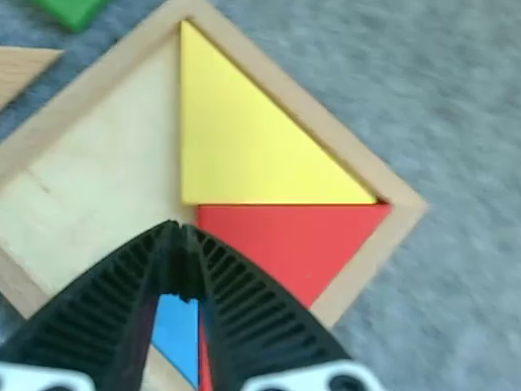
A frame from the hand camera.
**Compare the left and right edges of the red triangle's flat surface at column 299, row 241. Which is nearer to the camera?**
left

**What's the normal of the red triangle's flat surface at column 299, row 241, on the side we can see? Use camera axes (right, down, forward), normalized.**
[0.22, -0.14, -0.97]

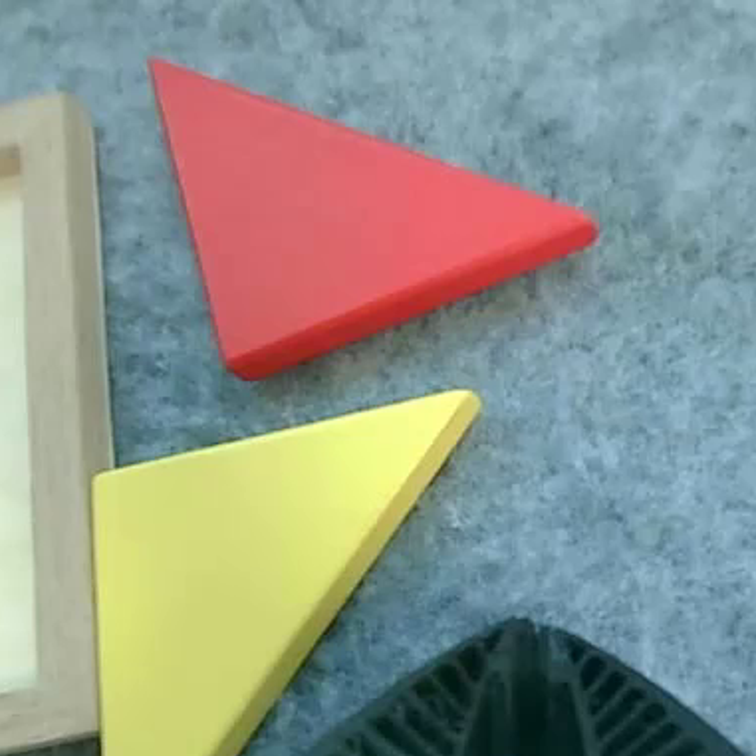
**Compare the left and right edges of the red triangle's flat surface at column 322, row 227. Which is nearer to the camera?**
right

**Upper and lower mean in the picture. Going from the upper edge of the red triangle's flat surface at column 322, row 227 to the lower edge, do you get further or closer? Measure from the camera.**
closer

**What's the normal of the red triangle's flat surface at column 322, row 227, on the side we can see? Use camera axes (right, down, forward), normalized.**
[-0.36, -0.34, -0.87]

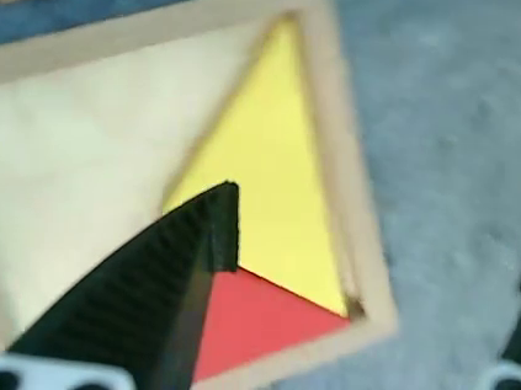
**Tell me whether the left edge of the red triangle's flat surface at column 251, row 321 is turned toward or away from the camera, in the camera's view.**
toward

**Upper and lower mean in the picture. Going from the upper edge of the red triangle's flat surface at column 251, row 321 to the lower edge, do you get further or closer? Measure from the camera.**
further

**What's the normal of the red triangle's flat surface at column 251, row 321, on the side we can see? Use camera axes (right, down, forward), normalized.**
[0.22, 0.34, -0.91]

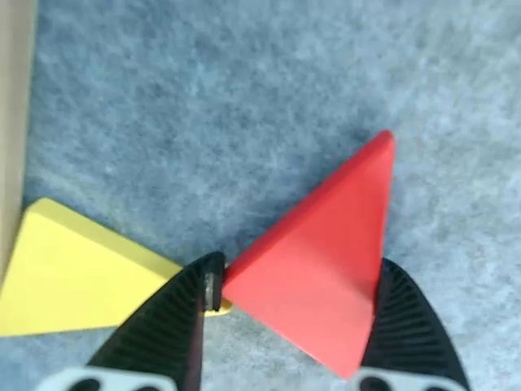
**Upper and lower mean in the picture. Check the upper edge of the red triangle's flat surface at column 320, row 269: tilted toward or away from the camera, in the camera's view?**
toward

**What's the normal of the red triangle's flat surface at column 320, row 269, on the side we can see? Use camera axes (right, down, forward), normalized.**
[-0.07, 0.47, -0.88]

